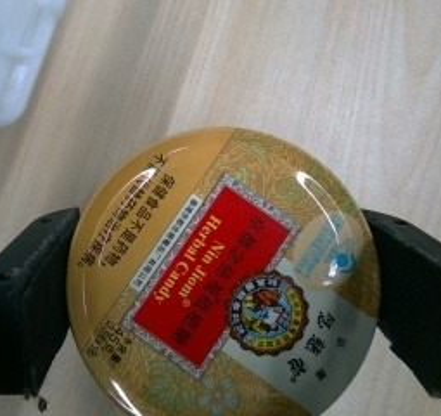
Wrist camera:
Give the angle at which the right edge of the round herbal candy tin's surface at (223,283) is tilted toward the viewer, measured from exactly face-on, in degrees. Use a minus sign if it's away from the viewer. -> -6
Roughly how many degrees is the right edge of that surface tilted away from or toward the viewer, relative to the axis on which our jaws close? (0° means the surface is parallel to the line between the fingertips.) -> 0°
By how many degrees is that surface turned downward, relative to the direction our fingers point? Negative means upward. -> -22
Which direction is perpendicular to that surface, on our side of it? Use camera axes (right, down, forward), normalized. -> [0.10, -0.08, -0.99]
